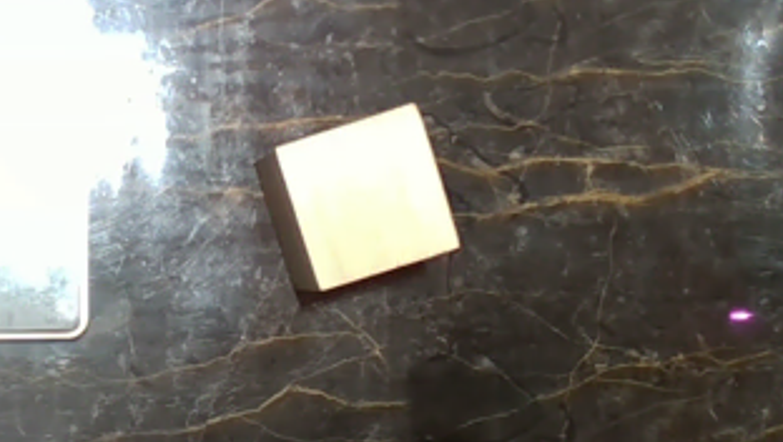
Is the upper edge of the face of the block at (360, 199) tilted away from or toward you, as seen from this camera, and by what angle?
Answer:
Away by 5°
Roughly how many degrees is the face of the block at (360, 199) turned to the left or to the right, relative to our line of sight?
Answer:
Right by 10°
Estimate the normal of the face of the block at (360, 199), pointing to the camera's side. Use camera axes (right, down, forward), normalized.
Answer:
x=0.21, y=-0.06, z=-0.98
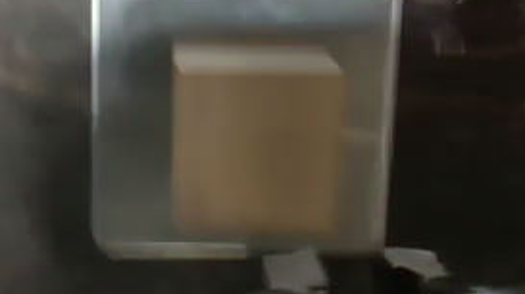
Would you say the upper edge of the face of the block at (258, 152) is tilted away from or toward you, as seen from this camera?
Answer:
Toward
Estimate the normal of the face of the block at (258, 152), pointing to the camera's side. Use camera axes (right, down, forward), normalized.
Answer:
x=0.09, y=0.29, z=-0.95
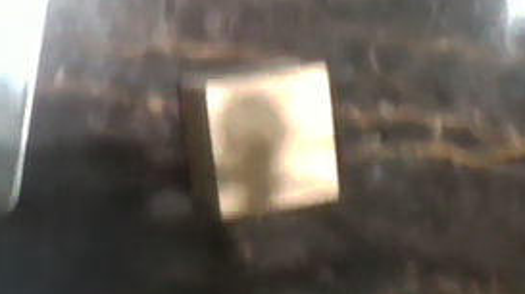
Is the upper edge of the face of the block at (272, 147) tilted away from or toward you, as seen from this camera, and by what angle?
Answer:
Toward by 6°
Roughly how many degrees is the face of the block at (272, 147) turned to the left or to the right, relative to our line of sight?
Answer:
Right by 18°
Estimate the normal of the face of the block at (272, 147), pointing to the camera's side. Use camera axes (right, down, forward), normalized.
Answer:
x=0.30, y=0.09, z=-0.95
